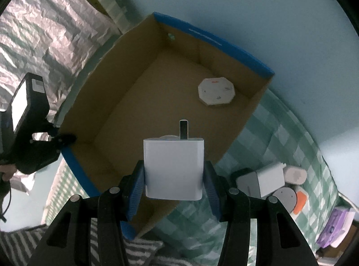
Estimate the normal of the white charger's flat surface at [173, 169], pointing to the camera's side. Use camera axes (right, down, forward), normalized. [-0.06, -0.02, -1.00]
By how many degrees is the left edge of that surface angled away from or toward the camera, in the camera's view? 6° away from the camera
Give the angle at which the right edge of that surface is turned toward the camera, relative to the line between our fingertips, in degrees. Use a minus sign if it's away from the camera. 5
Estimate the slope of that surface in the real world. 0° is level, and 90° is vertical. 7°
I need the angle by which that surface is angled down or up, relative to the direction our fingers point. 17° up
